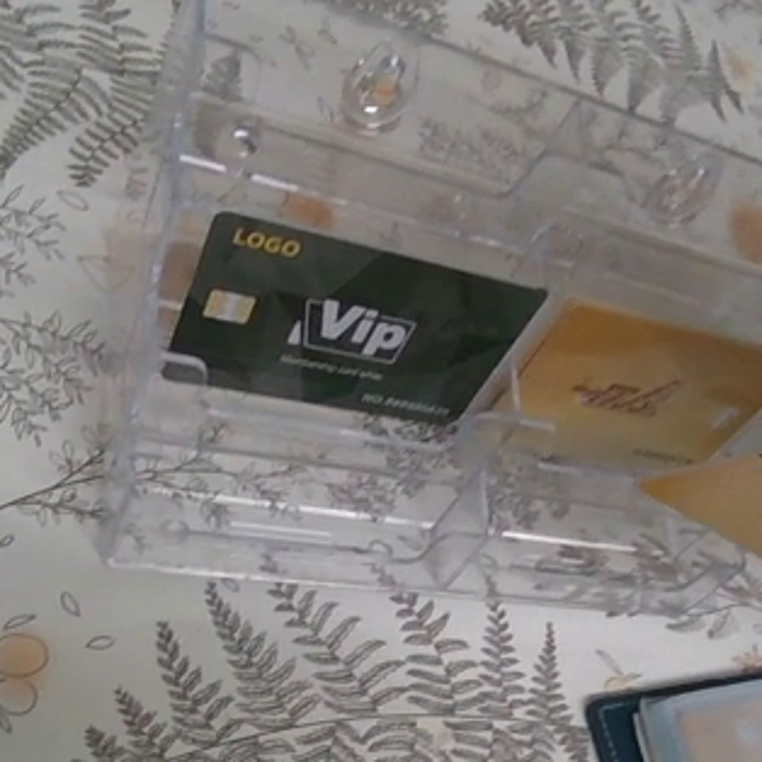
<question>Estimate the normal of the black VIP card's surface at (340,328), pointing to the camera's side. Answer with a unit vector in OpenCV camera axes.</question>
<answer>x=0.17, y=0.73, z=-0.66</answer>
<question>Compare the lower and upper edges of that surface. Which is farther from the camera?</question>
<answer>The lower edge.</answer>
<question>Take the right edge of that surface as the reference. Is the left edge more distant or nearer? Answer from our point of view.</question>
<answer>Nearer.</answer>
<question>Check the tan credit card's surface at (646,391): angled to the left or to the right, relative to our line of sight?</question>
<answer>To the right.</answer>
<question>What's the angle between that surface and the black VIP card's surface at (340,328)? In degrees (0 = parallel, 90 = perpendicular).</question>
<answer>1°.</answer>
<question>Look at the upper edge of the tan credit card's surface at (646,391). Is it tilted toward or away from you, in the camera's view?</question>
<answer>Toward me.</answer>
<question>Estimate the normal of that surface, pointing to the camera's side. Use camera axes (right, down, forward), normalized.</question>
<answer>x=0.17, y=0.71, z=-0.68</answer>
